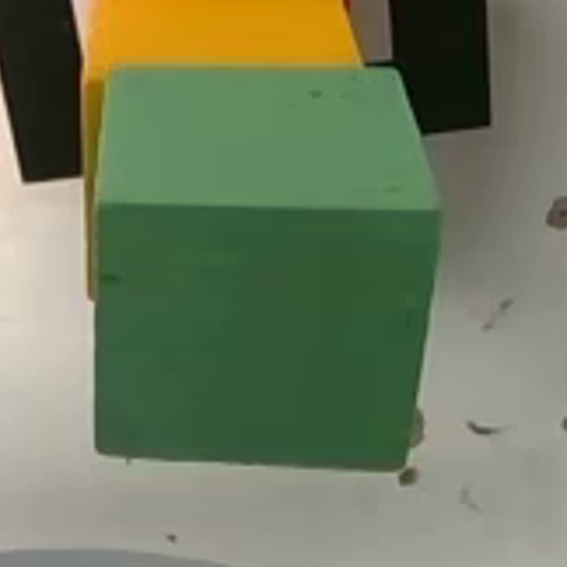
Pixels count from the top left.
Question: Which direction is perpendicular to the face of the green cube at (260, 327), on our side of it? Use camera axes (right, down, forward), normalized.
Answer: [0.09, 0.56, -0.82]

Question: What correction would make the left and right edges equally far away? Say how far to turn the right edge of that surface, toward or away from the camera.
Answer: turn it toward the camera by 5 degrees

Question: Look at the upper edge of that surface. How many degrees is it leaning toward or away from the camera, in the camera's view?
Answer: toward the camera by 36 degrees

